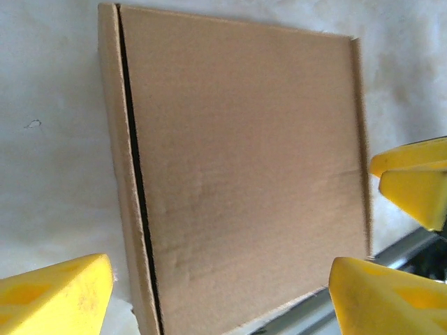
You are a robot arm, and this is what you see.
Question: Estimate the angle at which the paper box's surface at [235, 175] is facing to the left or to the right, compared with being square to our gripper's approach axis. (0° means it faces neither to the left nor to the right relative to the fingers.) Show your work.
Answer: Normal (right, down, forward): (0.50, 0.00, -0.87)
Fingers: (-0.01, -0.43, 0.90)
Result: 32 degrees right

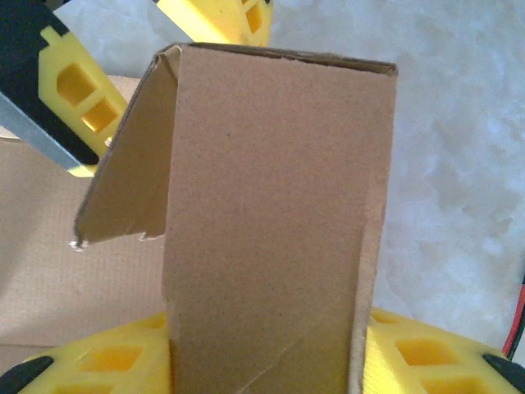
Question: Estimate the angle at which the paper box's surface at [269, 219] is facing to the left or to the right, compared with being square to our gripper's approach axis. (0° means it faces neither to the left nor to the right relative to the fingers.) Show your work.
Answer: Normal (right, down, forward): (0.10, 0.04, -0.99)
Fingers: (0.00, -0.43, 0.91)
Result: 6 degrees right

